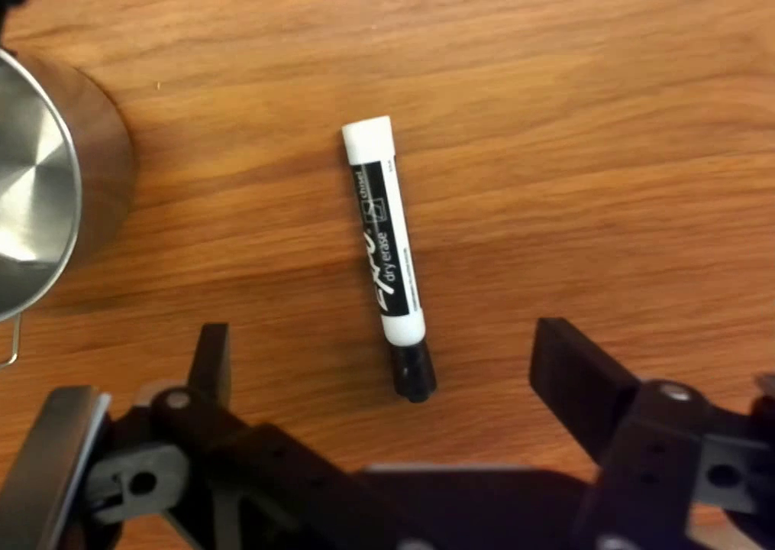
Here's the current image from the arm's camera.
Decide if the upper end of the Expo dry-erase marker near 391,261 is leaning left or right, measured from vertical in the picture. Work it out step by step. Ends: upper 364,120; lower 419,403
Result: Left.
